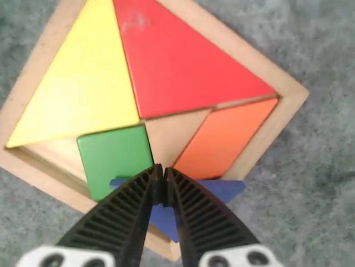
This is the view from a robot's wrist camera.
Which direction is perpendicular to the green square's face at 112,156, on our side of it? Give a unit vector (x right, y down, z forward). [0.05, 0.27, -0.96]
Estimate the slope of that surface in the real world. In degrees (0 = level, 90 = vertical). 1°
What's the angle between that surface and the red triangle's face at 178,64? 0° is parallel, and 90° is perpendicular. 1°
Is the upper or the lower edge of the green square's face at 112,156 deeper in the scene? Lower
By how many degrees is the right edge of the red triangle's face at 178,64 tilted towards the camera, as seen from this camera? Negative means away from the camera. -2
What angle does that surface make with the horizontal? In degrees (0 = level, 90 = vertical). 1°
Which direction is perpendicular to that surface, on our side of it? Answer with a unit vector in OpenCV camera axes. [0.04, 0.25, -0.97]
